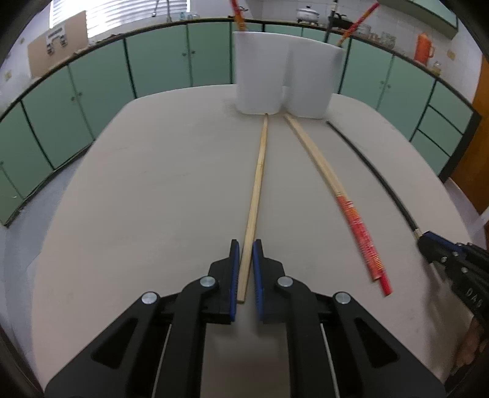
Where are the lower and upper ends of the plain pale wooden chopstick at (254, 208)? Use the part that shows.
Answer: (238, 303) and (267, 114)
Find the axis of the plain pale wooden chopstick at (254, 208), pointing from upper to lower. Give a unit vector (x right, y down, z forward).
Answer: (-0.15, 0.78, -0.61)
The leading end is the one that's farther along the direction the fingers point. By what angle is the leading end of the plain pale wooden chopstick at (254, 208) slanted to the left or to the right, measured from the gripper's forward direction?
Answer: To the right by 11 deg.
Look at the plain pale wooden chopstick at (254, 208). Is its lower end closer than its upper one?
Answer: Yes.
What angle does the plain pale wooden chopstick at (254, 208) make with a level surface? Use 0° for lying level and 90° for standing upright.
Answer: 1 deg.
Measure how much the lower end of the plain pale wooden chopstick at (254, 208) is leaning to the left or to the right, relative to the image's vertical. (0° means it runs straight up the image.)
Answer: To the left by 9 deg.
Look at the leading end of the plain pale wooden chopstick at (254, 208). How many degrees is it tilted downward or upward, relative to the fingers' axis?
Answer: Upward by 37 deg.
